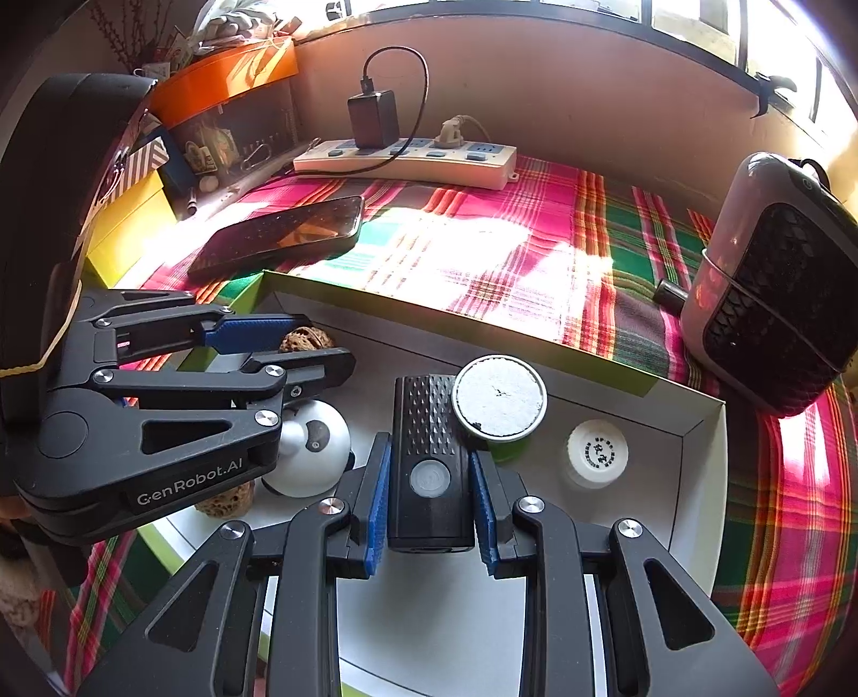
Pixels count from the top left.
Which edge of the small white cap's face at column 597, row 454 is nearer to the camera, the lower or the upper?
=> Lower.
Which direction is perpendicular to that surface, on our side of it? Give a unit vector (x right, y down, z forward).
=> [-0.09, -0.60, -0.80]
